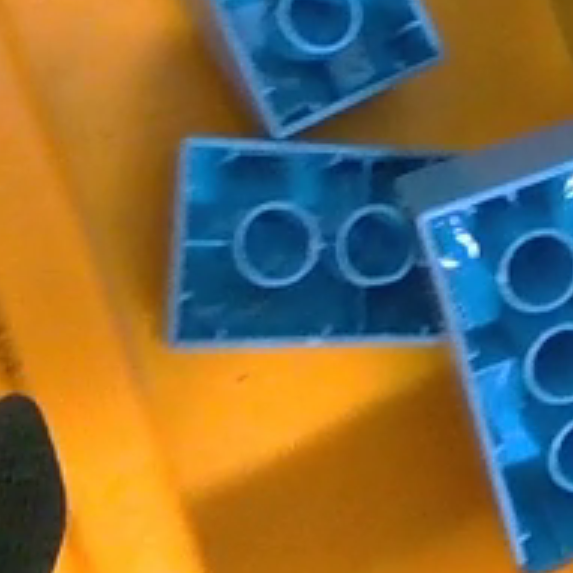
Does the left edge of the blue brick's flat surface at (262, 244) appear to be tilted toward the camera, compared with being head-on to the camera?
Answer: Yes.
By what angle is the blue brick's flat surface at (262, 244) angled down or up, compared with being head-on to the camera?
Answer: Up by 4°.
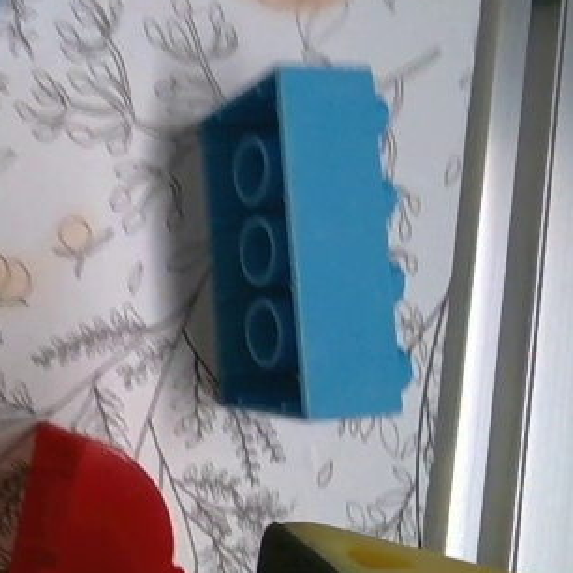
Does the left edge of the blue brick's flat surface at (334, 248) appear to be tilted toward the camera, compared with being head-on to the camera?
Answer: Yes.
